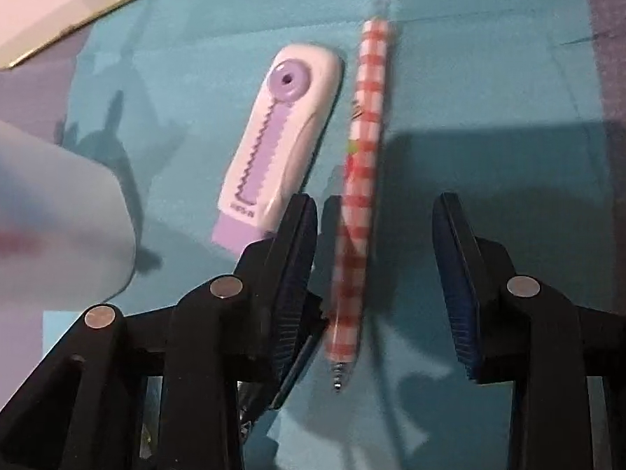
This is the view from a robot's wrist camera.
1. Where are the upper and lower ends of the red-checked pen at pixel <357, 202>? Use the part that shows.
<377, 12> and <338, 389>
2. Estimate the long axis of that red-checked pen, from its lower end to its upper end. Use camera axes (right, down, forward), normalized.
(0.12, -0.99, 0.00)
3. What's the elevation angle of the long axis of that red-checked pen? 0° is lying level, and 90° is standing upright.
1 deg
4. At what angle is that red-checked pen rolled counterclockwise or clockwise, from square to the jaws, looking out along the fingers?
clockwise by 6 deg
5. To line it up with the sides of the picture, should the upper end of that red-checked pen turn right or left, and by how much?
turn it left by 6 deg
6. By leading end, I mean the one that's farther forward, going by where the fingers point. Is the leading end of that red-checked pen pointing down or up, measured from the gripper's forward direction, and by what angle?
up by 55 deg
